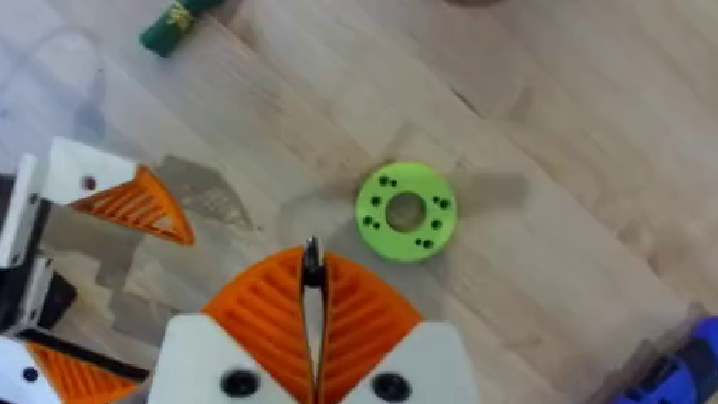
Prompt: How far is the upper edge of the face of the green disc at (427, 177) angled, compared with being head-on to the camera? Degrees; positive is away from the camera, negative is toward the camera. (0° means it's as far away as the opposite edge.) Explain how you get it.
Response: Normal (right, down, forward): [0.02, 0.06, -1.00]
Result: -1

